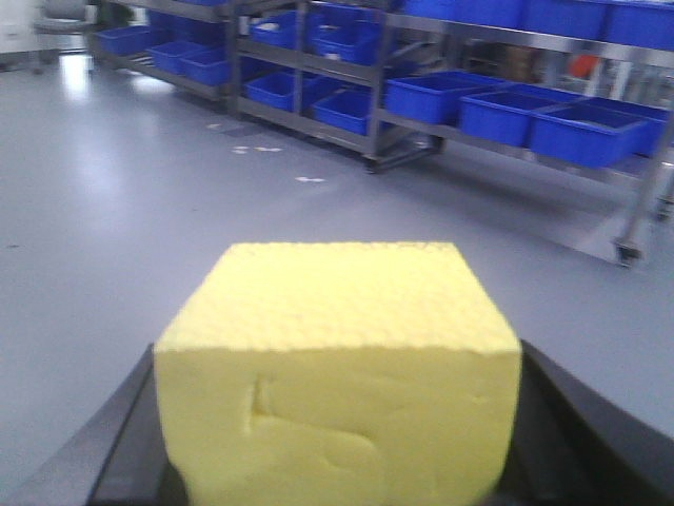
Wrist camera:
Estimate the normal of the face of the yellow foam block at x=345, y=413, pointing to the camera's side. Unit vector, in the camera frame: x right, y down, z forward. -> x=0.04, y=0.35, z=-0.94
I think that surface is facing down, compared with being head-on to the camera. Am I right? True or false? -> True.
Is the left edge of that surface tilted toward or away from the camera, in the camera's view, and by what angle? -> Toward by 4 degrees.
